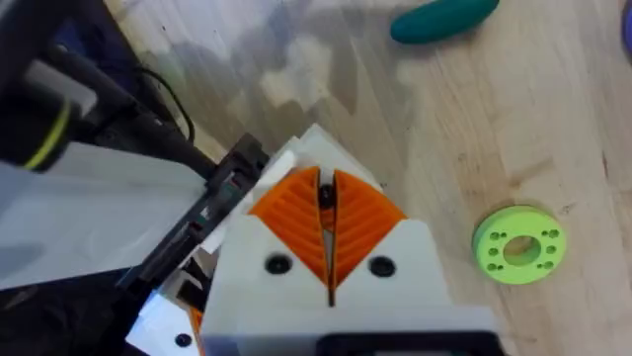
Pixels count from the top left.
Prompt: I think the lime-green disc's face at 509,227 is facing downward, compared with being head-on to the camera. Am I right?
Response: Yes

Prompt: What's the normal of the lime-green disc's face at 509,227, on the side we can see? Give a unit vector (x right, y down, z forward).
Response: x=-0.07, y=0.37, z=-0.93

